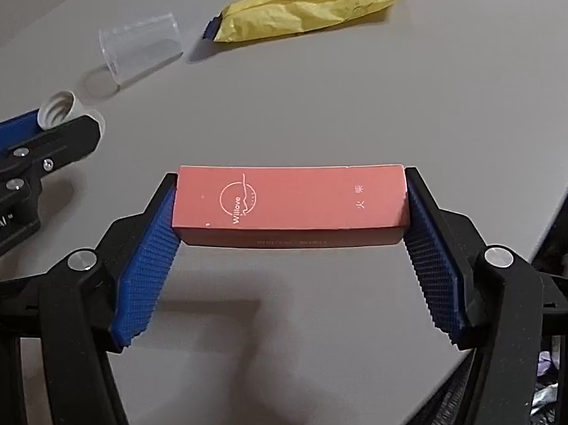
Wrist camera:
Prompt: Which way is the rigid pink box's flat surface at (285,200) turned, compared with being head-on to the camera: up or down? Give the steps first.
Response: Normal (right, down, forward): x=-0.04, y=-0.32, z=-0.95
Result: up

